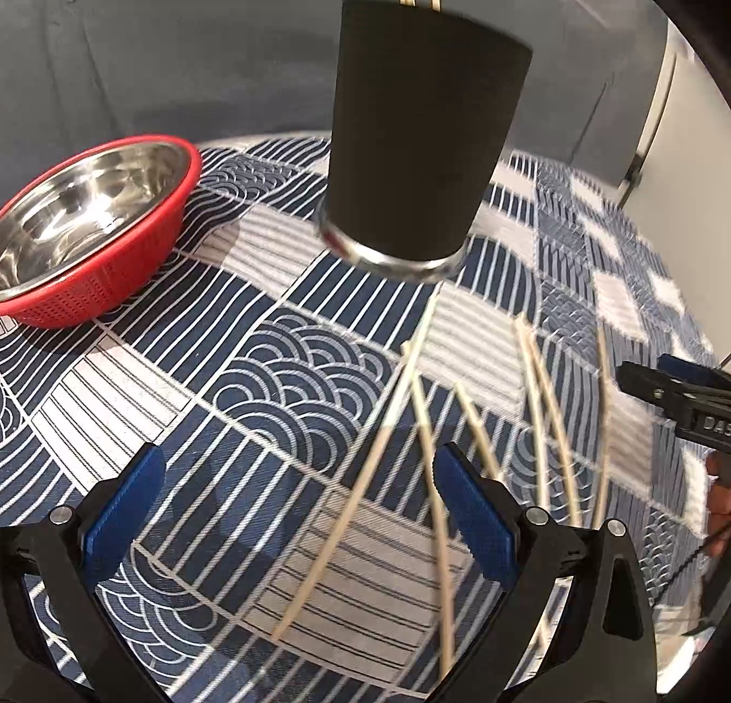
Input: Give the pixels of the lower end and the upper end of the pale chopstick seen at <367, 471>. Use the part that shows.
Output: <274, 640> and <436, 289>
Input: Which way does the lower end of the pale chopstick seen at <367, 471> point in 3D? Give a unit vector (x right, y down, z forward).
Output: x=-0.36, y=0.74, z=-0.56
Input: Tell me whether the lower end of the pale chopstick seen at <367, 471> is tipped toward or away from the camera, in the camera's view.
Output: Toward.
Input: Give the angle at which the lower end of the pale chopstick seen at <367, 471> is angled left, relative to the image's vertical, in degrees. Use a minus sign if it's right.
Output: 25
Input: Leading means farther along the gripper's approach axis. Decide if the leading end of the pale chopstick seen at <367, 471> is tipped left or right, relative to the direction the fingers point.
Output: Right.
